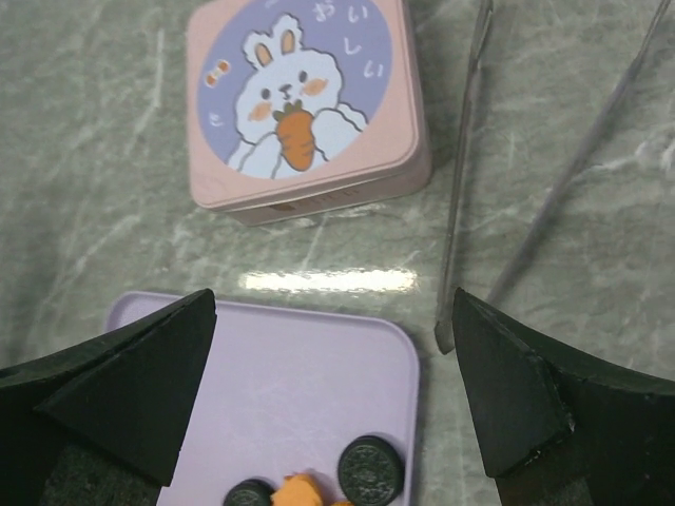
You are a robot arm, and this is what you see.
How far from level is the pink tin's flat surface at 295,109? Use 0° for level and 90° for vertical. 3 degrees
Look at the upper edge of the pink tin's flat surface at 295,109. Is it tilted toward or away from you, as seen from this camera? Away
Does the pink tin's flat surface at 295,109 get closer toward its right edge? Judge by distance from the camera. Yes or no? Yes
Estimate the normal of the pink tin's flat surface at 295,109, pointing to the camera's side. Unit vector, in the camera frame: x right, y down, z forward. x=-0.35, y=-0.16, z=-0.92
